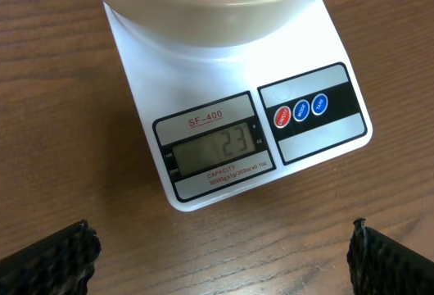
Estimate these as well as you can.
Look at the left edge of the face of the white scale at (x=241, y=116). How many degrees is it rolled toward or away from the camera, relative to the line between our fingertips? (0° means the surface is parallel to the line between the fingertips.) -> 8° toward
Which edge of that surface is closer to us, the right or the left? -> left
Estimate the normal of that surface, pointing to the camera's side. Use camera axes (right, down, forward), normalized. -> x=0.10, y=-0.04, z=-0.99
